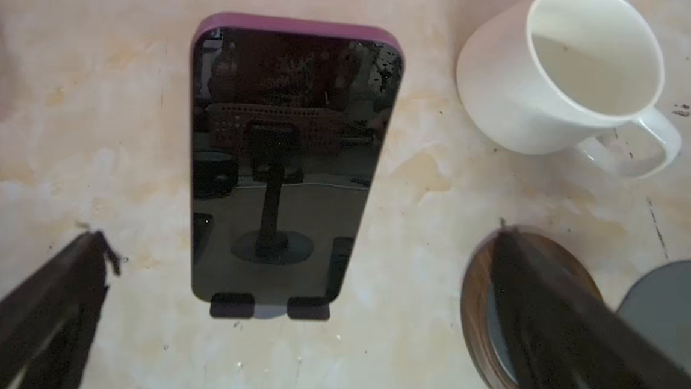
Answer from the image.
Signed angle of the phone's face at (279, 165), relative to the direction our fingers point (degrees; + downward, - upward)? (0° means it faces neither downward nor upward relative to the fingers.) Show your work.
Normal (right, down, forward): x=0.12, y=0.78, z=-0.62
Fingers: x=-0.10, y=-0.74, z=0.67
Result: 3
